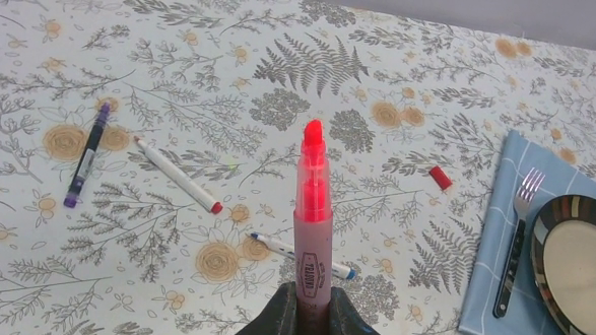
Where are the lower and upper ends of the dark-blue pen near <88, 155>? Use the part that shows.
<68, 206> and <108, 103>
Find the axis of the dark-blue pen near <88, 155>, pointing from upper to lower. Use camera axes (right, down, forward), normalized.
[-0.12, 0.83, -0.55]
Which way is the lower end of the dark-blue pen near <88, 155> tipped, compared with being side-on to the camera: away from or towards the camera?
towards
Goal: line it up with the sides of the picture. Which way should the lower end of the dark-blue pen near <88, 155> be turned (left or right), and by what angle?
turn it 21 deg right
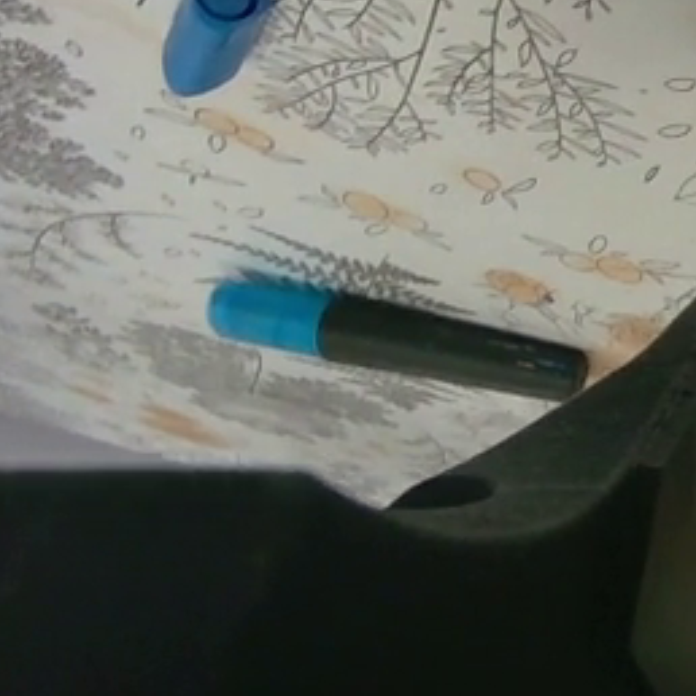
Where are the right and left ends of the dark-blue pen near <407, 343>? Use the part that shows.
<585, 379> and <210, 303>
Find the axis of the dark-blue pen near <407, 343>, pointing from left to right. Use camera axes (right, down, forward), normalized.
[0.92, 0.23, -0.30]
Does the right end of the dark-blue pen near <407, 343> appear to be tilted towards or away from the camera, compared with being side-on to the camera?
towards
